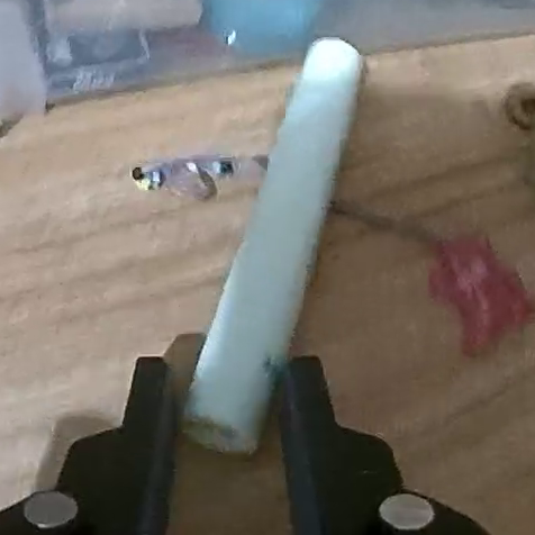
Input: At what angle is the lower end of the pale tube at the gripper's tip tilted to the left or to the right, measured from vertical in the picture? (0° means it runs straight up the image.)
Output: Left by 18°.
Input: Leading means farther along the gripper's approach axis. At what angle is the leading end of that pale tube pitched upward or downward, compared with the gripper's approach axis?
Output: Up by 38°.
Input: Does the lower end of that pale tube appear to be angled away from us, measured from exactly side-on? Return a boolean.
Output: False
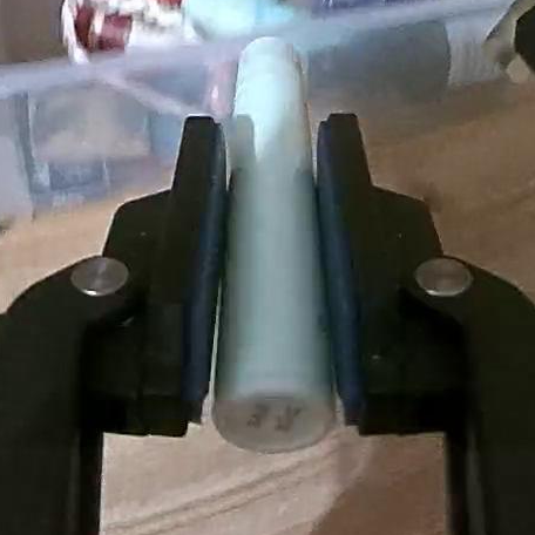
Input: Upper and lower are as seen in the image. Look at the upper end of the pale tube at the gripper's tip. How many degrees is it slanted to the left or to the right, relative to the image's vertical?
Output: Left by 1°.
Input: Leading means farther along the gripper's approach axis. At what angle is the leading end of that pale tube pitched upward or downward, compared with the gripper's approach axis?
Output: Up by 8°.
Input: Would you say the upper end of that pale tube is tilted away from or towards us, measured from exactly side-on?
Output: Away.
